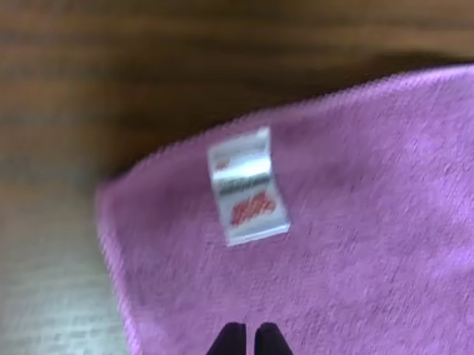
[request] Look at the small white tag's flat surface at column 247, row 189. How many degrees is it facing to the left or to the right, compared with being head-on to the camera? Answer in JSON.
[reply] {"direction": "right", "degrees": 11}
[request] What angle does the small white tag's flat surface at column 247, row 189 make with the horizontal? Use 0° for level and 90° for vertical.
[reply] 1 degree
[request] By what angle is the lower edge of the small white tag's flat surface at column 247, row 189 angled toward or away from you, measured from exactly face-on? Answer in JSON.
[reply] {"direction": "away", "degrees": 7}
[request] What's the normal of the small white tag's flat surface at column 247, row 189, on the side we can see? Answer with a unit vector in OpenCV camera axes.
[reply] x=0.16, y=0.08, z=-0.98
